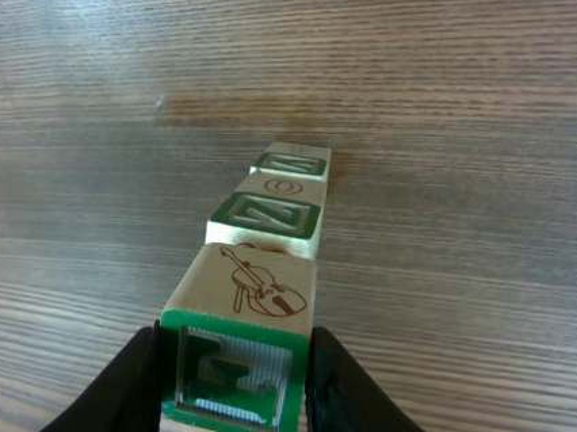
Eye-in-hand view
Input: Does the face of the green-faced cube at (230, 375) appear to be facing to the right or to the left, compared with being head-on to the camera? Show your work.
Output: Normal (right, down, forward): (-0.09, 0.21, -0.97)
Result: left
